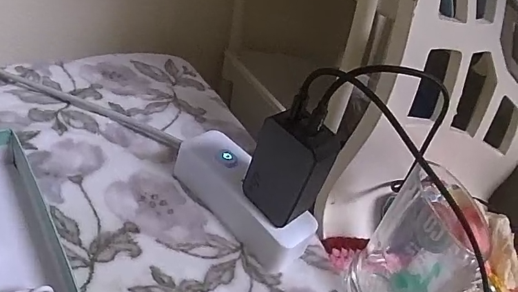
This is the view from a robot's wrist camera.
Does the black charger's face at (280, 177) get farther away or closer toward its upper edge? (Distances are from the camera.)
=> closer
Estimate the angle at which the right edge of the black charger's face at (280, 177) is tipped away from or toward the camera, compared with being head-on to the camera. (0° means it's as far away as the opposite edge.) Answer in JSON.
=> {"direction": "toward", "degrees": 36}
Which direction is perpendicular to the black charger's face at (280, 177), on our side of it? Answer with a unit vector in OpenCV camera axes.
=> x=-0.58, y=0.31, z=-0.75
